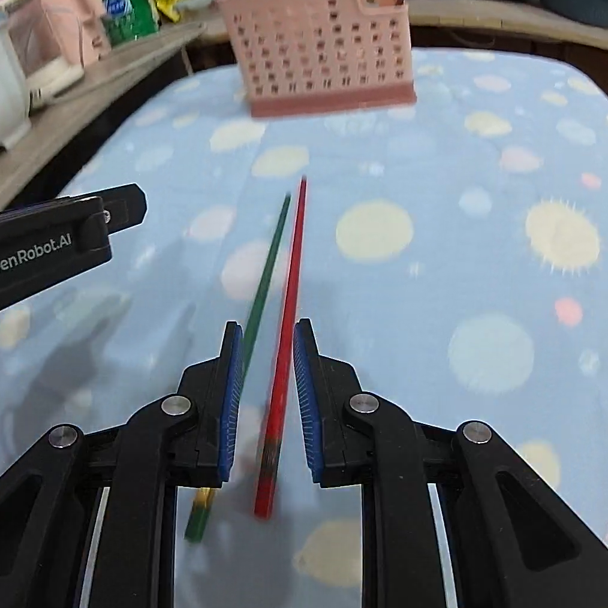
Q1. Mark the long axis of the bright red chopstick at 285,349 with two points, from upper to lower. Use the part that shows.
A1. 303,177 and 261,518

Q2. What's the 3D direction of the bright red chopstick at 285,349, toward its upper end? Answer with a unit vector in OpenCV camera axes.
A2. x=0.07, y=-0.83, z=0.56

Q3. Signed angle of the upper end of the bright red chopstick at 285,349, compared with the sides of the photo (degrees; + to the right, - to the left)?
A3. 7

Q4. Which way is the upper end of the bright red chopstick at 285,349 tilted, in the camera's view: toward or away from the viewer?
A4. Away

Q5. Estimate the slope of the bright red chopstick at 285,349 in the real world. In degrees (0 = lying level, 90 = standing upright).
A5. 0 degrees

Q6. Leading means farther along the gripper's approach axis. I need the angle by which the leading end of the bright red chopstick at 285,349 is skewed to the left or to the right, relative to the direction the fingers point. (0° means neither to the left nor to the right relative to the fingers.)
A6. 9 degrees right

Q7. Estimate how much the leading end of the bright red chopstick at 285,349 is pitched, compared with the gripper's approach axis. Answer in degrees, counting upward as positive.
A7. 32

